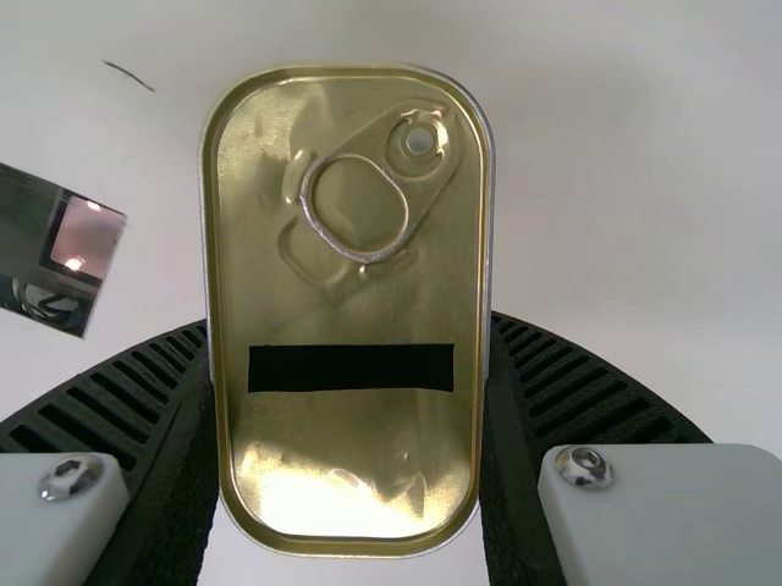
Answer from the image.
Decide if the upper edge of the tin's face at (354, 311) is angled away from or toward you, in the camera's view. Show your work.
Normal (right, down, forward): (-0.03, 0.10, -0.99)
Result: toward me
